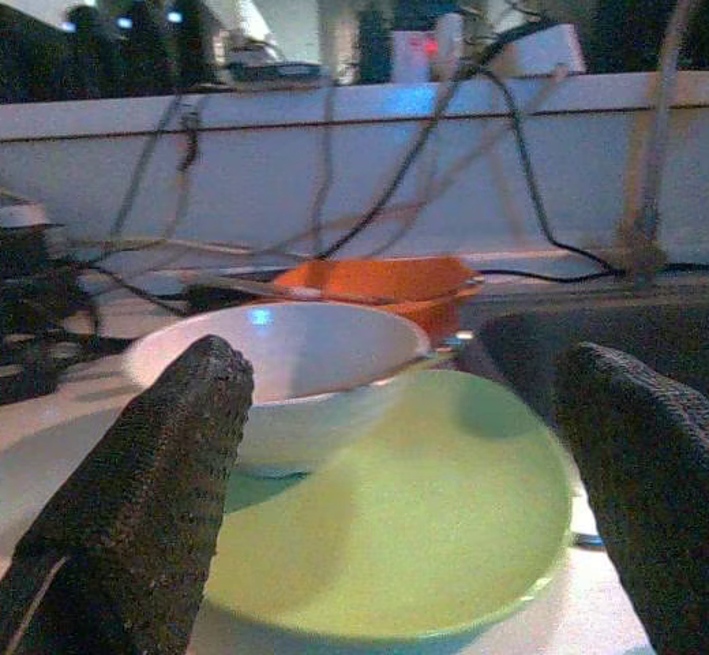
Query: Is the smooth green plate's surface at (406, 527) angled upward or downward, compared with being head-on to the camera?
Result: upward
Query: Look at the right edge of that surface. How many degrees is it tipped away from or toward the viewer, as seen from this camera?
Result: toward the viewer by 1°
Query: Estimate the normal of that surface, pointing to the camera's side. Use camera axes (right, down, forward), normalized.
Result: x=-0.05, y=-0.94, z=-0.32
